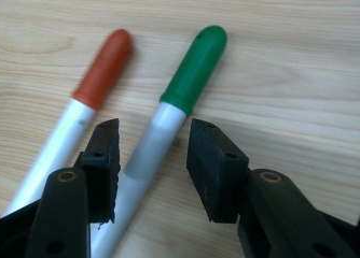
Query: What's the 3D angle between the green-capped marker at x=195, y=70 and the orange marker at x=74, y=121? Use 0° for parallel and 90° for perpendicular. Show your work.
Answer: Ends: upper x=220, y=26; lower x=173, y=108
Axis, lower to upper (right, down, forward): (0.48, -0.87, 0.14)
Other ends: upper x=129, y=33; lower x=14, y=216
Other axis, lower to upper: (0.50, -0.85, 0.16)
Result: 2 degrees.
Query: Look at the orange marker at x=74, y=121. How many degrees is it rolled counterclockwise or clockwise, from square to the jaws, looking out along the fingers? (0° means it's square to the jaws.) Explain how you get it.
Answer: Ends: upper x=129, y=33; lower x=14, y=216
Axis, lower to upper (right, down, forward): (0.50, -0.85, 0.16)
Fingers: (-0.20, -0.31, 0.93)
Result: Clockwise by 33 degrees.
